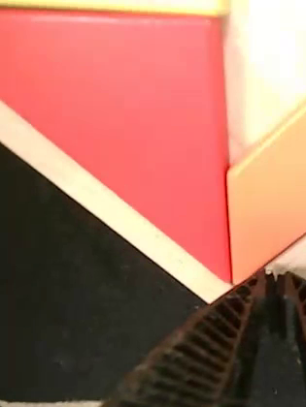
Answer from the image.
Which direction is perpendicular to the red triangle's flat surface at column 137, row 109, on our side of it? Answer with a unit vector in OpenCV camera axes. [-0.31, 0.48, -0.82]
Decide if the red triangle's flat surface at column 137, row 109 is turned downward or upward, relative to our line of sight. down
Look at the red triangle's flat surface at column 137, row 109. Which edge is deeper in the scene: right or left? left
